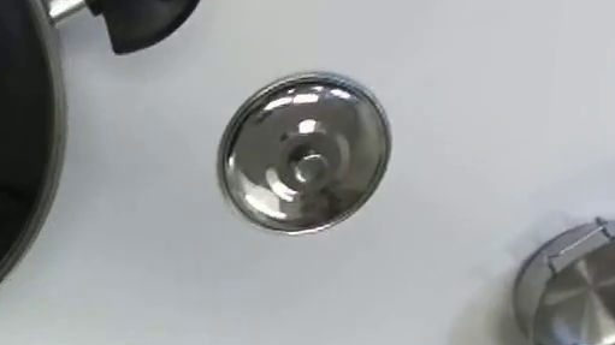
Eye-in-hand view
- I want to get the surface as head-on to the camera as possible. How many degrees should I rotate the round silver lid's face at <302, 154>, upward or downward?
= Turn it 17 degrees up.
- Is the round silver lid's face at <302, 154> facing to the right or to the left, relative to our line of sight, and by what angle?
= 11 degrees right.
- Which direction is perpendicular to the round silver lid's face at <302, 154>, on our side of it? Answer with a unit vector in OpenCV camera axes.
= [0.19, 0.31, -0.93]
